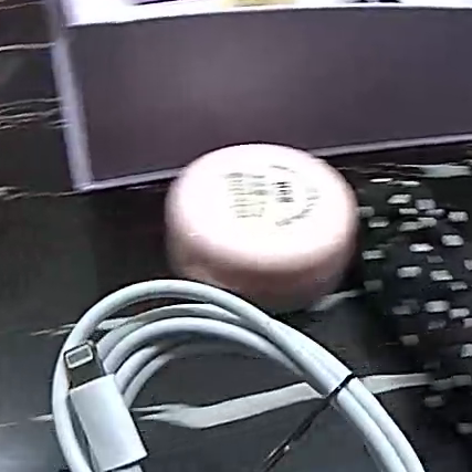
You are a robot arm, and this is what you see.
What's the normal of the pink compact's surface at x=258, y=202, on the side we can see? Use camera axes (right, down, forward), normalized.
(0.07, -0.67, -0.74)
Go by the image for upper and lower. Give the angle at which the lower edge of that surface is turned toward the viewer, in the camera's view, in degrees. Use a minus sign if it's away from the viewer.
45
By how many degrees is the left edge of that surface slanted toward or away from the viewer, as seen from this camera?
8° toward
